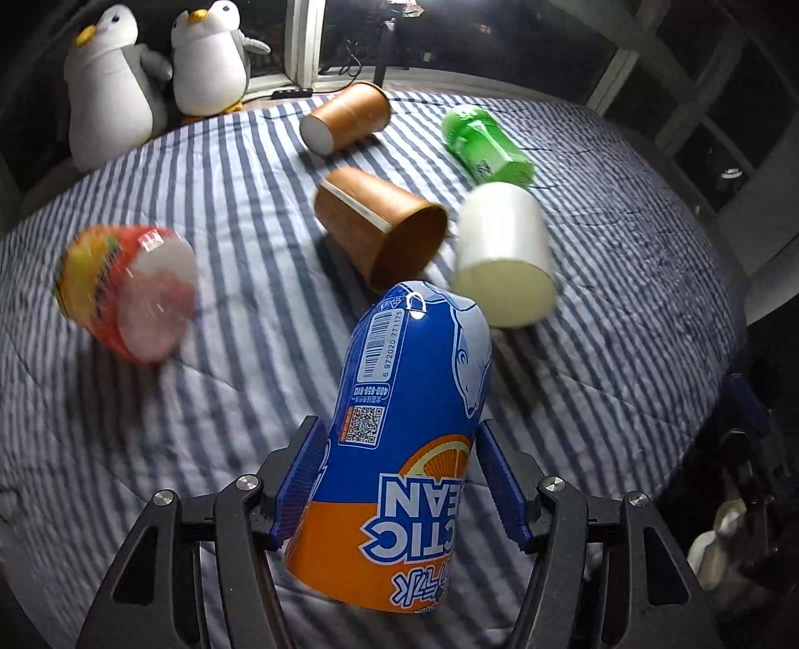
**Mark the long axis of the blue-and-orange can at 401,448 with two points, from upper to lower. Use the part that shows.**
437,285 and 361,606

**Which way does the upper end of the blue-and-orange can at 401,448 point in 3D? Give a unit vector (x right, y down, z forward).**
x=0.22, y=-0.82, z=0.52

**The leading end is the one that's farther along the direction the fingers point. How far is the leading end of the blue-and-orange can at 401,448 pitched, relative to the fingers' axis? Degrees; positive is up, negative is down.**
45

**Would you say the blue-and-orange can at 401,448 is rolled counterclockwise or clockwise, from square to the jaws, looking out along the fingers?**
Clockwise.

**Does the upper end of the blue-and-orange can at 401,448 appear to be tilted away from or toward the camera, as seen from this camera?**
Away.

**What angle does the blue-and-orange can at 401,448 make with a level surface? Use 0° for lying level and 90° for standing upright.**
3 degrees.

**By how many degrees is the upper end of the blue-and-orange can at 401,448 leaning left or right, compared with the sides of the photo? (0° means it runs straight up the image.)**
Right by 13 degrees.

